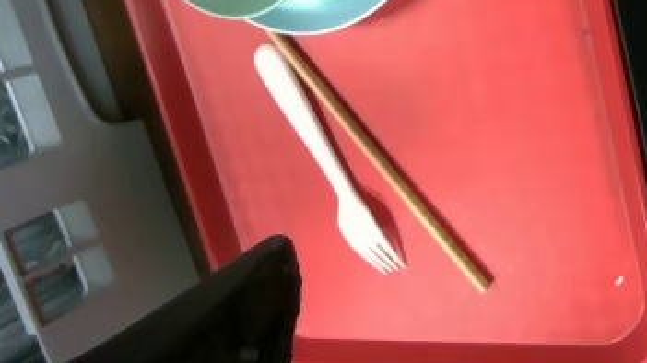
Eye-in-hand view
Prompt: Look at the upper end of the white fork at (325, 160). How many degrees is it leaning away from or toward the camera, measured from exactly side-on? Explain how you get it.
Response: Ends: upper (262, 45); lower (388, 277)
Axis, lower to upper (right, down, forward): (-0.48, -0.87, -0.08)
Result: Toward by 3 degrees

